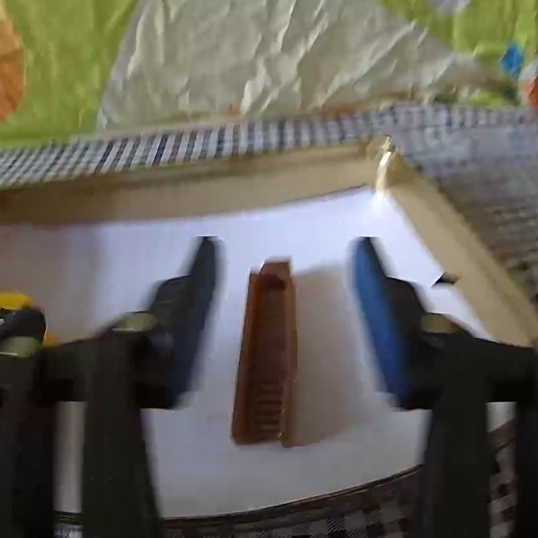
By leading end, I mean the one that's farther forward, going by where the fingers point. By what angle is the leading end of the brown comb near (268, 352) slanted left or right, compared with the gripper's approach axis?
1° right

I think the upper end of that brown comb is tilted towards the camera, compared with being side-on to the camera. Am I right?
No

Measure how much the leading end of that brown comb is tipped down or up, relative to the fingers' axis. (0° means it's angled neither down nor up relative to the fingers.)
15° up

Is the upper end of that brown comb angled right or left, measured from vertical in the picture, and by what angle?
2° right

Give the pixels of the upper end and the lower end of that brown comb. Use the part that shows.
(272, 257) and (264, 446)

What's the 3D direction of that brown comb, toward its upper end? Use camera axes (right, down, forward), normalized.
(0.04, -0.74, 0.67)

